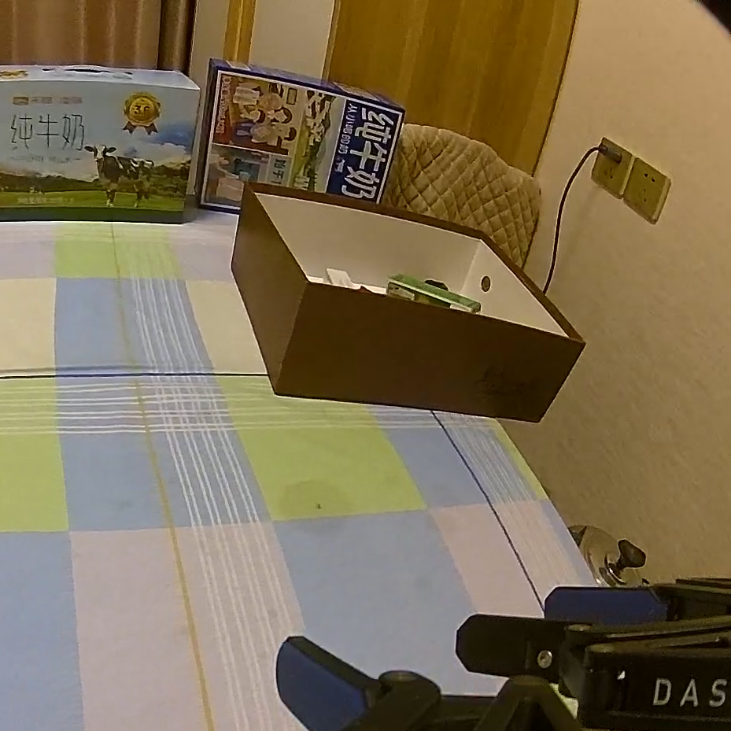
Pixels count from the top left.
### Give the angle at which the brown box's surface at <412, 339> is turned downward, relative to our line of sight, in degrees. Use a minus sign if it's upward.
39

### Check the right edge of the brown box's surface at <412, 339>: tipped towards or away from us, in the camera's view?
away

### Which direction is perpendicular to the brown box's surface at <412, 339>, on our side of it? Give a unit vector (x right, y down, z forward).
x=0.30, y=0.62, z=-0.72

